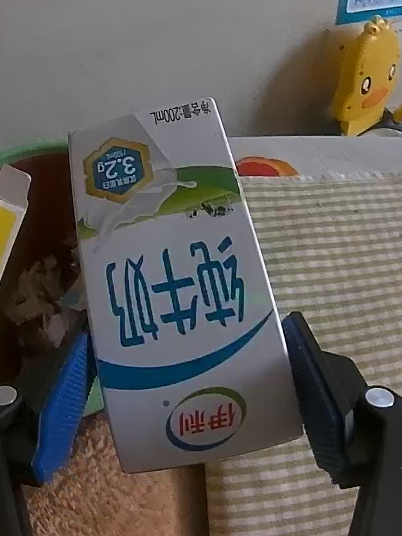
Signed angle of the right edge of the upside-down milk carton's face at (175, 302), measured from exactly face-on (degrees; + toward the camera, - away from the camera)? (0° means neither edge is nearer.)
6
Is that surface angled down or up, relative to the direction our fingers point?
up
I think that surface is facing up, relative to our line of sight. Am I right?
yes
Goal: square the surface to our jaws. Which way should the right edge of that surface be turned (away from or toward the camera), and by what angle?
turn it 4 deg away from the camera
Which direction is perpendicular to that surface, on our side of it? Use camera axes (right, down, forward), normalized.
x=-0.04, y=-0.23, z=-0.97
